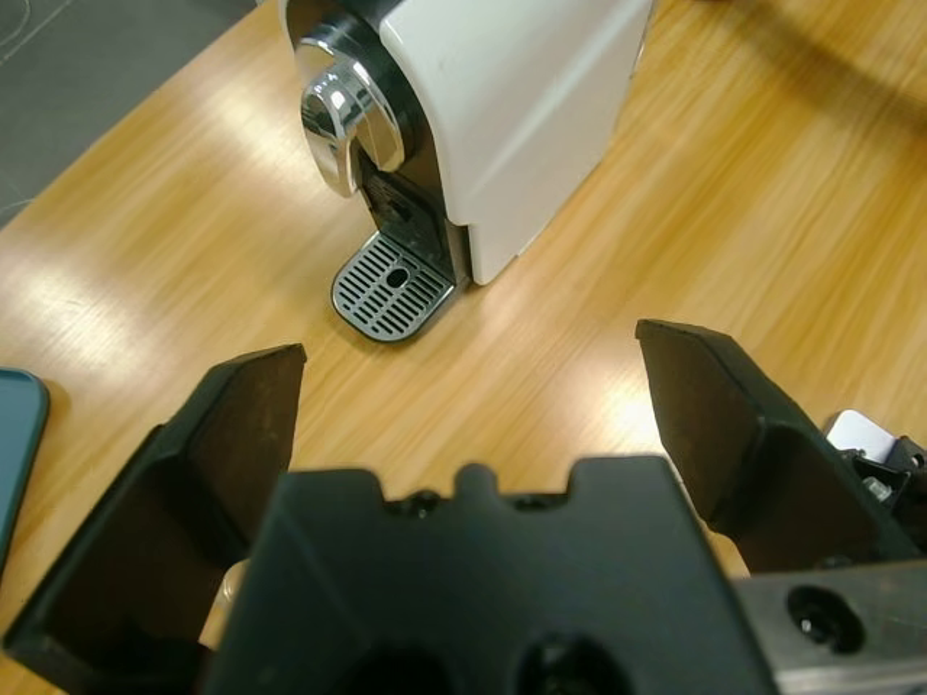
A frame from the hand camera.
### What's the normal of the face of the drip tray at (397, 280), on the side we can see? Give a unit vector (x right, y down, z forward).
x=-0.07, y=-0.32, z=-0.95

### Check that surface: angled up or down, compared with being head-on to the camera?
up

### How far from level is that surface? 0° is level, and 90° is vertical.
1 deg

